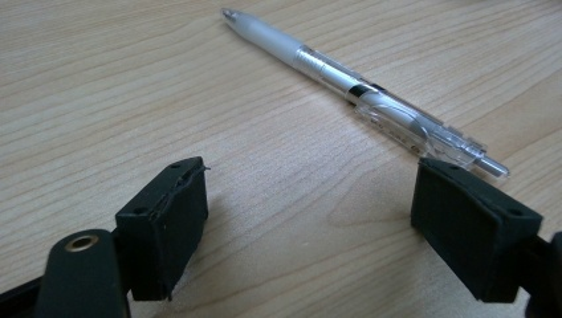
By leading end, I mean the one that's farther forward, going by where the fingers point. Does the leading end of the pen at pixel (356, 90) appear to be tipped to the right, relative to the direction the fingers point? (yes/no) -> no
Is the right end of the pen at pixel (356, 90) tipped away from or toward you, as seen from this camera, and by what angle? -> 18 degrees toward me
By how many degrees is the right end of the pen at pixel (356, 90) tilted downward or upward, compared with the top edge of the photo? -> 32 degrees downward
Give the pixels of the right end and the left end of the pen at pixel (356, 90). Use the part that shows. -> (502, 181) and (222, 9)
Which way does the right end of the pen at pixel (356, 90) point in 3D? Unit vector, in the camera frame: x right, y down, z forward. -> (0.75, 0.58, -0.31)
